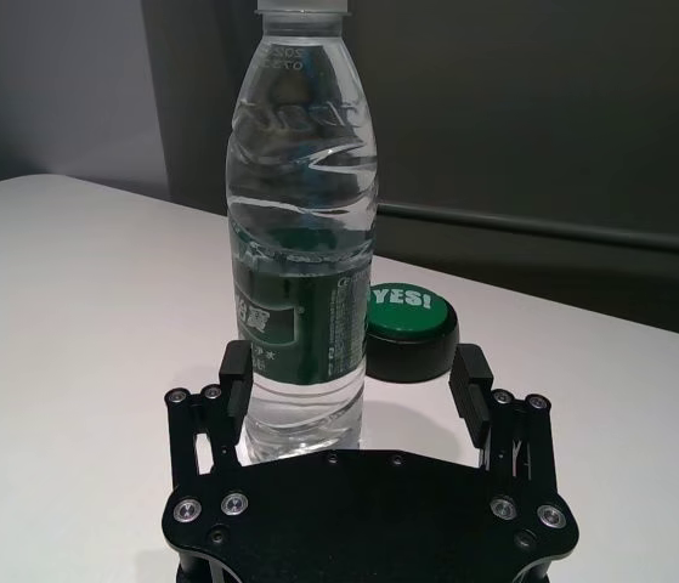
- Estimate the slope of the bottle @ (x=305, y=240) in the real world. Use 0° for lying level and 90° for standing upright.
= 83°
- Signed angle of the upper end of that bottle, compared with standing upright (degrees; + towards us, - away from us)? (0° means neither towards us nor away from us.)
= -7
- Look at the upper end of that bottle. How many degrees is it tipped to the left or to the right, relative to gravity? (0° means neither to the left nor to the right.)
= 1° left
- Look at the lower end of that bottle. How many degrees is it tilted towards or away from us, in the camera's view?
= 21° away
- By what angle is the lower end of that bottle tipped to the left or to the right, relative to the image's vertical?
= 2° right
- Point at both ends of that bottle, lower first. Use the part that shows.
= (x=311, y=458) and (x=298, y=0)
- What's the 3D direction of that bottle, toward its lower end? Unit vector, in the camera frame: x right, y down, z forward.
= x=0.00, y=0.92, z=0.39
